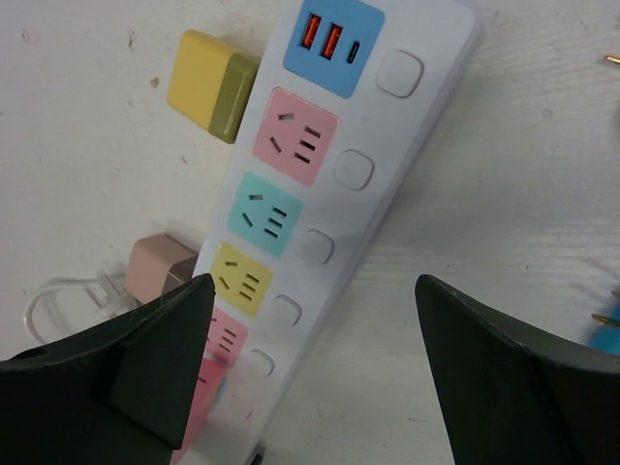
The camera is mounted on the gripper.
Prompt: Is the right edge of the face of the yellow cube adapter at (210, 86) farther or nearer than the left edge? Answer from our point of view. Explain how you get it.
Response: Normal (right, down, forward): x=-0.44, y=0.29, z=-0.85
Result: Nearer.

